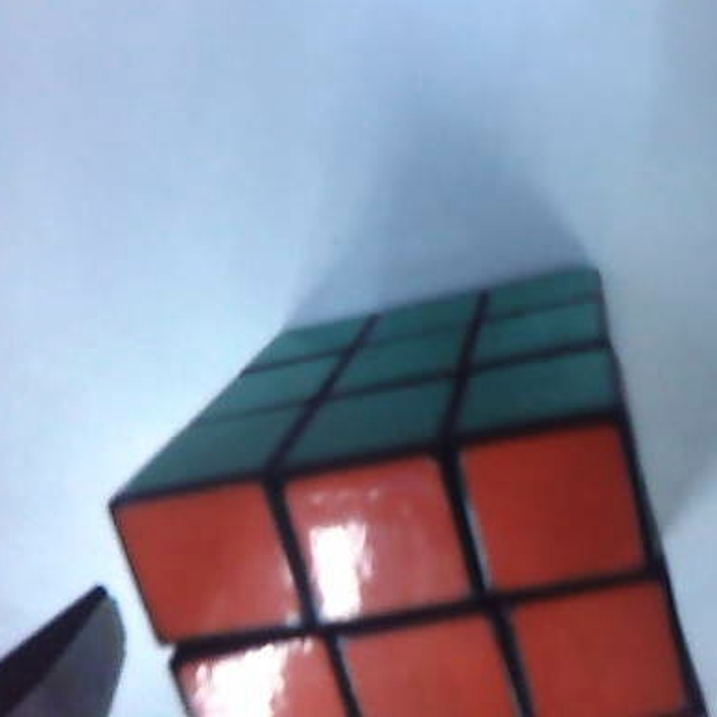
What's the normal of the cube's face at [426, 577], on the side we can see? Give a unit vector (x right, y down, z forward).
x=-0.21, y=0.35, z=-0.91
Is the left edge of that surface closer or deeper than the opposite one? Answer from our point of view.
deeper
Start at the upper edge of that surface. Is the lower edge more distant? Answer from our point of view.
yes
